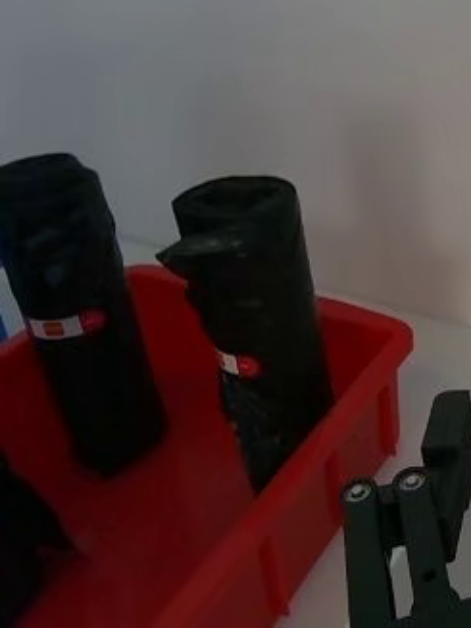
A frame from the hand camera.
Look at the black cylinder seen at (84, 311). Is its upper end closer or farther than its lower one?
Closer.
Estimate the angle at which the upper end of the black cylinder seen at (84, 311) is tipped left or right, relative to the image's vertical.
14 degrees left.
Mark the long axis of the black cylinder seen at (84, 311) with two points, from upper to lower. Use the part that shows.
(44, 154) and (124, 468)
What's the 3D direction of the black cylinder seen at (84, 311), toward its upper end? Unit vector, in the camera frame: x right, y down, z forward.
x=-0.14, y=-0.80, z=-0.58
